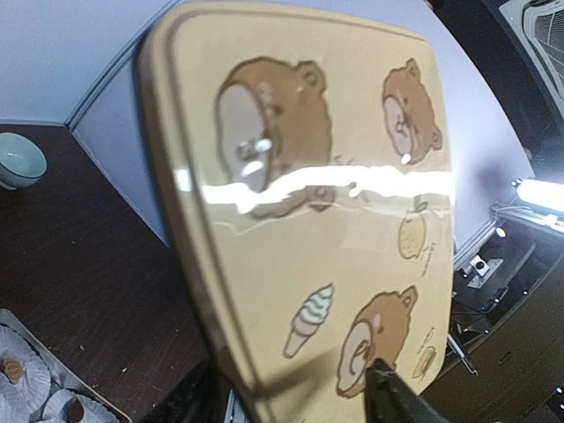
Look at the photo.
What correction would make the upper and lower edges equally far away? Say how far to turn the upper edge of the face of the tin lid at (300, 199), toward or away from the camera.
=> Turn it away from the camera by 5 degrees
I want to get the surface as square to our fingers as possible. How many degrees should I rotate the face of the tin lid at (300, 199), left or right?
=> Turn it left by 38 degrees
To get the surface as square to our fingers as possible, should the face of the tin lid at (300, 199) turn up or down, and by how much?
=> Turn it down by 16 degrees
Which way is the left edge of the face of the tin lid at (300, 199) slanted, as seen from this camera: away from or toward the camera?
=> Toward the camera
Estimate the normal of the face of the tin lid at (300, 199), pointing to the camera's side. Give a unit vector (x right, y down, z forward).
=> (0.57, 0.10, -0.81)
